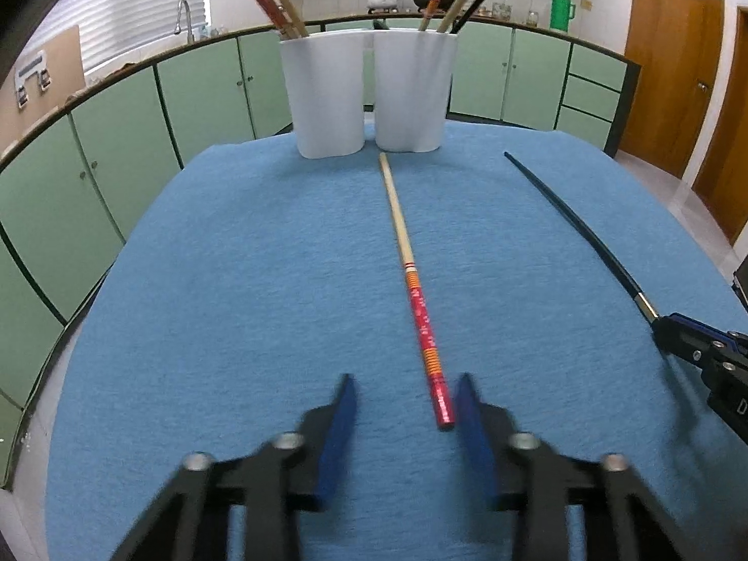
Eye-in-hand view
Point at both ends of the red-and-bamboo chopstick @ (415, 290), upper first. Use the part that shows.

(381, 153) and (447, 429)

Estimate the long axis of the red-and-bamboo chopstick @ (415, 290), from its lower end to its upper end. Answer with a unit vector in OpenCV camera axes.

(-0.09, -0.72, 0.69)

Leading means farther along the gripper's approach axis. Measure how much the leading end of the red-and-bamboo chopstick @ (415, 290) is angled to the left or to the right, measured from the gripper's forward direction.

Left by 11°.

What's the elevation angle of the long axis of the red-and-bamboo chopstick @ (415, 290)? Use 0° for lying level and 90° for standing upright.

1°.

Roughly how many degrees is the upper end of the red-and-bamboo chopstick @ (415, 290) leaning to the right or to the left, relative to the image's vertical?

Left by 13°.

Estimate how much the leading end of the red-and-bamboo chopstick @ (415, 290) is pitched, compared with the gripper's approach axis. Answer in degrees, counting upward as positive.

36

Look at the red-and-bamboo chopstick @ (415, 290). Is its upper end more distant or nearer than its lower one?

More distant.

